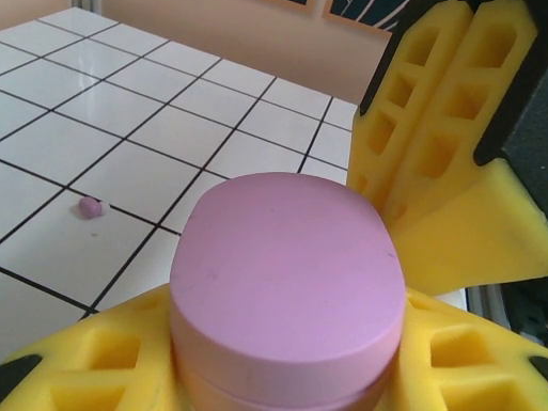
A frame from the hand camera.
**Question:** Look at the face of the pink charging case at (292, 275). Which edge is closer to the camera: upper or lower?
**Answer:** Lower.

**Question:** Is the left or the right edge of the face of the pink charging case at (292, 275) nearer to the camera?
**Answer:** Left.

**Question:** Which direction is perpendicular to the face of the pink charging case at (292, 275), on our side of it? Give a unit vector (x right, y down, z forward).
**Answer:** x=0.08, y=-0.78, z=-0.62

